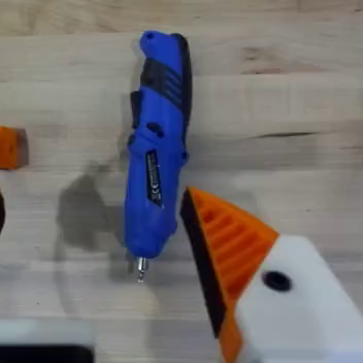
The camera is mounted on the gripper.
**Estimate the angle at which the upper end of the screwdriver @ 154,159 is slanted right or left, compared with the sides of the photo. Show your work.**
Ends: upper 170,31; lower 140,281
Result: right by 7 degrees

